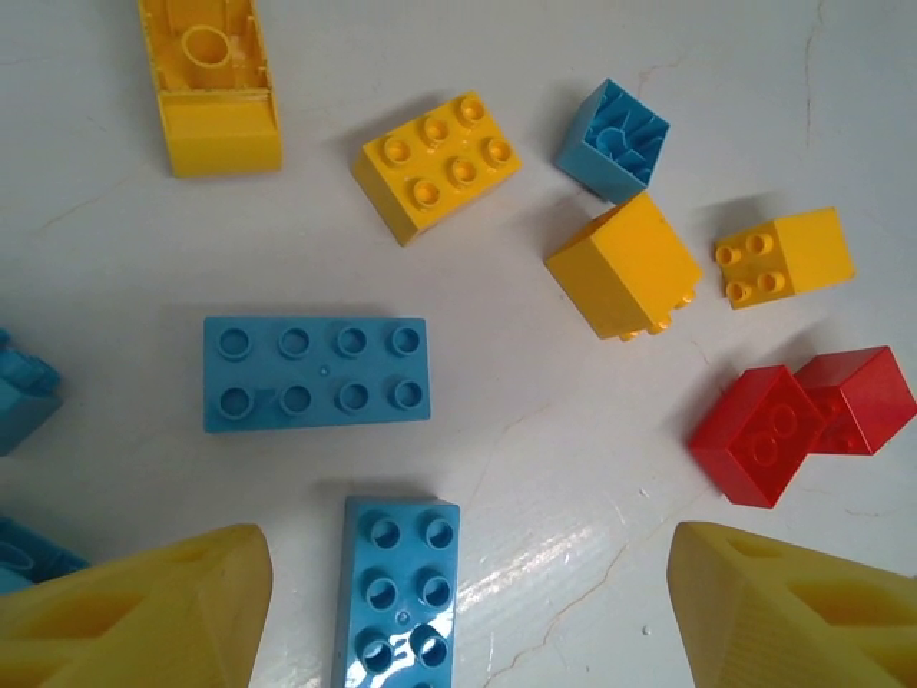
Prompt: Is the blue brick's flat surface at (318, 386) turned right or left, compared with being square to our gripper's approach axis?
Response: Right

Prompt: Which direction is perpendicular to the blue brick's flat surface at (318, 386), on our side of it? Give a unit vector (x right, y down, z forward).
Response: [0.36, -0.17, -0.92]

